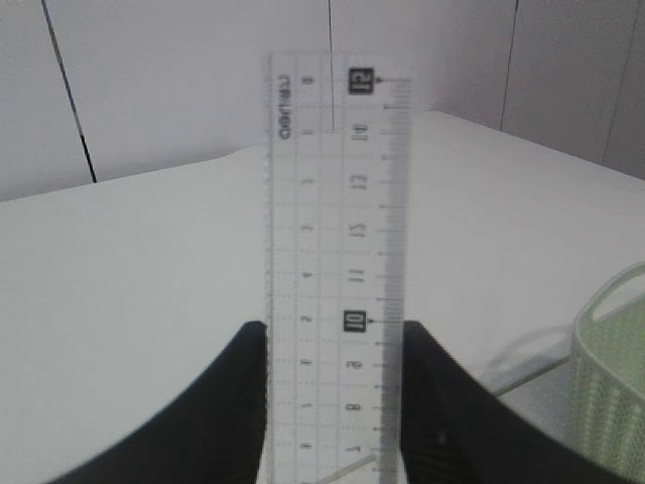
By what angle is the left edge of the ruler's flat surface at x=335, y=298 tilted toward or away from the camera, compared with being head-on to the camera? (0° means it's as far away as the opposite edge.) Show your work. Normal (right, down, forward): (-0.13, 0.22, -0.97)
Result: 7° away from the camera.
